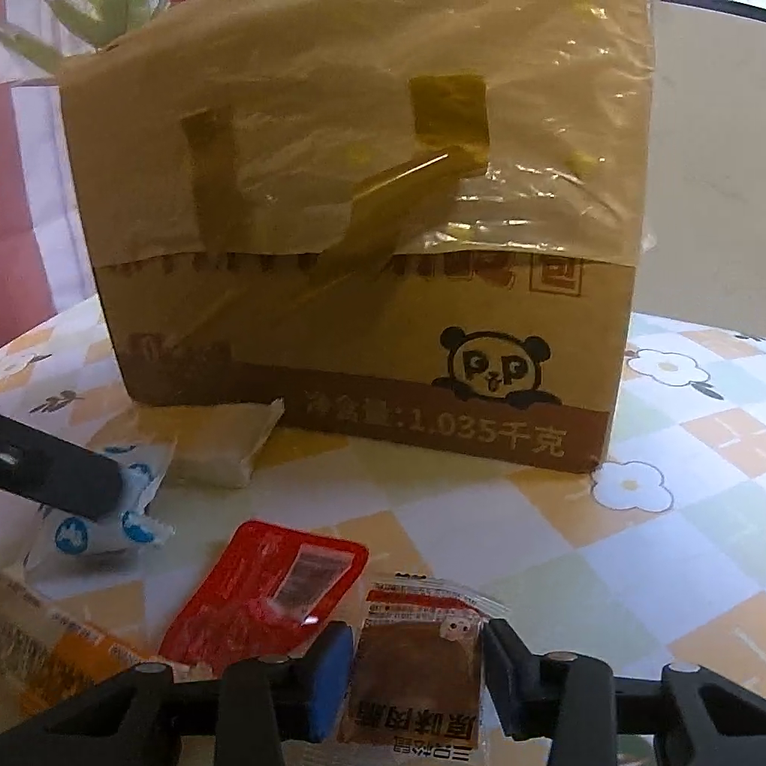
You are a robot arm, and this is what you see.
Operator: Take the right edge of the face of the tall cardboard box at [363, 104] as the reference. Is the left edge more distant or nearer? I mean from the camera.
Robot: more distant
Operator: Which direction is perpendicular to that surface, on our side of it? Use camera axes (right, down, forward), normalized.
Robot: [-0.38, 0.47, -0.80]
